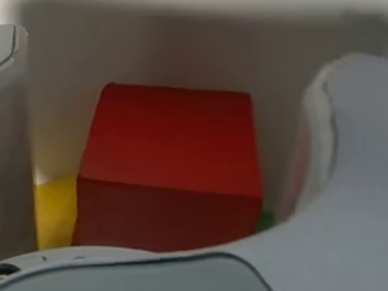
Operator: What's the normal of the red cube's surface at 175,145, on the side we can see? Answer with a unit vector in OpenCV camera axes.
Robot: [0.13, -0.76, -0.64]
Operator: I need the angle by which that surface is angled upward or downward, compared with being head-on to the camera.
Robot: Upward by 50 degrees.
